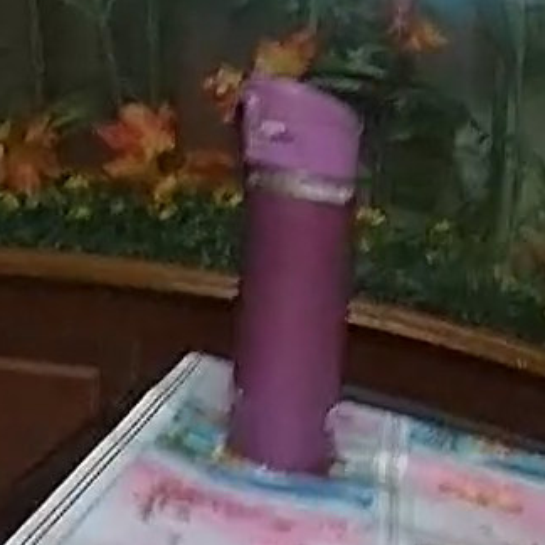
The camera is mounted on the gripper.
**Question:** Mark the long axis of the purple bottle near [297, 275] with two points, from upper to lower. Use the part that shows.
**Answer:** [301, 83] and [281, 470]

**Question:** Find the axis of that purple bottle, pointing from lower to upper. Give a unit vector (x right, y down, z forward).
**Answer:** [0.10, -0.99, -0.14]

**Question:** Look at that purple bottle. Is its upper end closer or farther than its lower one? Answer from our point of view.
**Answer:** Closer.

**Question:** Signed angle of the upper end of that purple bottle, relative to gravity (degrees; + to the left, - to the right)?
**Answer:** 5

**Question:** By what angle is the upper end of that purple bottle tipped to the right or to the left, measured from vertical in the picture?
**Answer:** 3° right.

